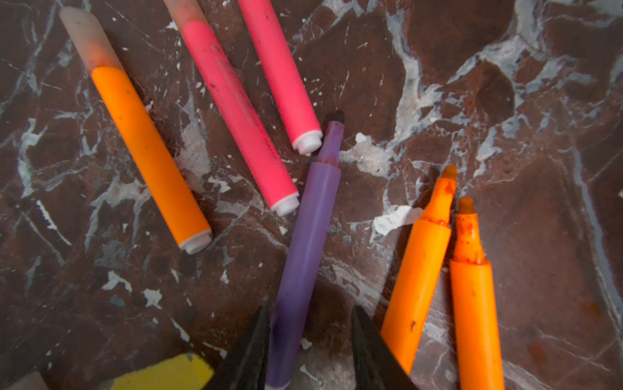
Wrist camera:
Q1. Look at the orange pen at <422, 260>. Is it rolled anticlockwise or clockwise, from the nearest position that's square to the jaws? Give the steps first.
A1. Ends: upper <450, 165>; lower <392, 363>
Axis, lower to upper (right, down, forward): [0.34, -0.94, 0.06]
Fingers: [-0.02, -0.45, 0.89]
Result: clockwise

